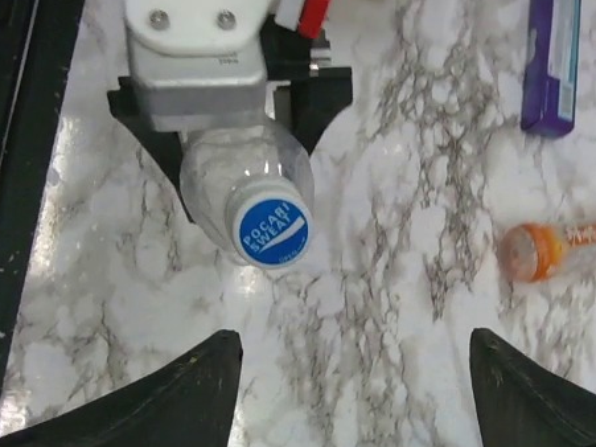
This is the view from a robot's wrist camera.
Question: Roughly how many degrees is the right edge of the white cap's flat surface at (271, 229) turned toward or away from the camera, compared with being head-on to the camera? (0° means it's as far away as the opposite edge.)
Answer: 8 deg away from the camera.

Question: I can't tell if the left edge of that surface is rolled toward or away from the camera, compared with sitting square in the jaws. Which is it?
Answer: Toward the camera.

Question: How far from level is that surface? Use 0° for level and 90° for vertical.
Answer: 28 deg.

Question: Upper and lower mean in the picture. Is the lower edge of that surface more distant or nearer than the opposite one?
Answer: More distant.

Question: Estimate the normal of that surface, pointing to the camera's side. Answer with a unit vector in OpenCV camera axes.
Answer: x=0.18, y=0.29, z=-0.94

